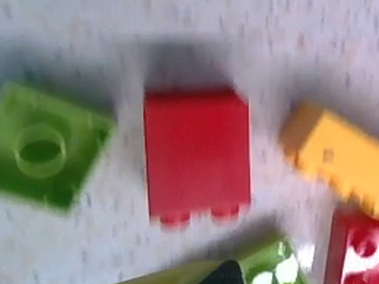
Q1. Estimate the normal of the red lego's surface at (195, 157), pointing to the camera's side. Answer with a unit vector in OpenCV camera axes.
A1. (0.06, 0.23, -0.97)

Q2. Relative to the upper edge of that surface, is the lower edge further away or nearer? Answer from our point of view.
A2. further away

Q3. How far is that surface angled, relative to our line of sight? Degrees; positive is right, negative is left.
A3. 4

